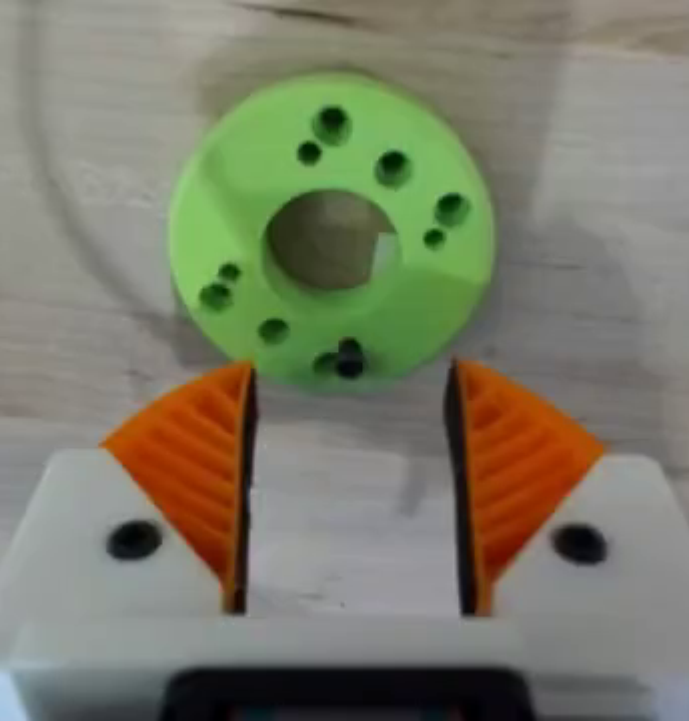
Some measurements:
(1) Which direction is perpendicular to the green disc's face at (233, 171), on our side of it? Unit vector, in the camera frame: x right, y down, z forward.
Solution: (0.00, 0.49, -0.87)
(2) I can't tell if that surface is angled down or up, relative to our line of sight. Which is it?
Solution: down
